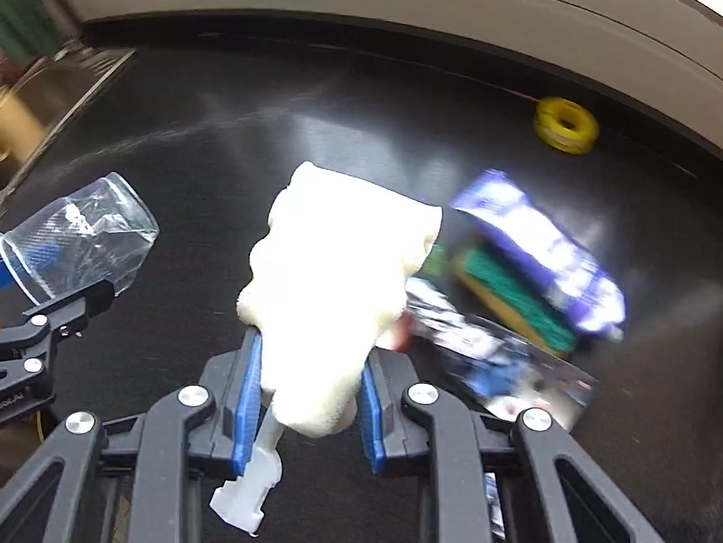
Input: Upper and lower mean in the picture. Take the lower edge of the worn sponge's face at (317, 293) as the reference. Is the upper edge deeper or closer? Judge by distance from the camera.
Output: Deeper.
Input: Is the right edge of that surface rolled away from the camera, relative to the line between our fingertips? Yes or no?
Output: No.
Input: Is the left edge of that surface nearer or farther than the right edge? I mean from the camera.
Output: Farther.
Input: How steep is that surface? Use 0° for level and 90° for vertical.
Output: 4°.
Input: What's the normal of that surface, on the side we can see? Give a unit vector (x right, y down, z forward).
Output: x=-0.13, y=-0.44, z=-0.89
